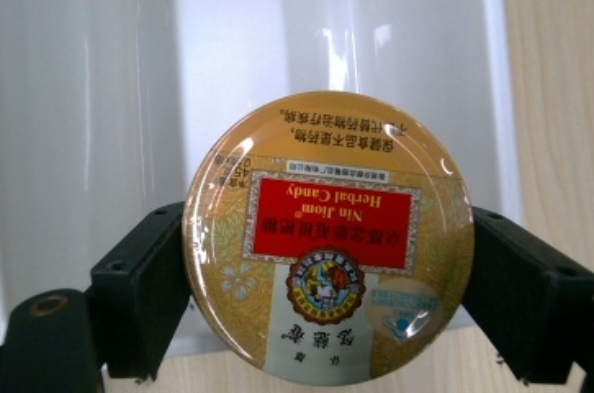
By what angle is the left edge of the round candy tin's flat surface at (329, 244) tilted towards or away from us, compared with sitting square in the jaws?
1° towards
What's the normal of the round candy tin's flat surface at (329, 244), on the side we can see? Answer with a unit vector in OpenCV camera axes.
x=0.06, y=-0.02, z=-1.00
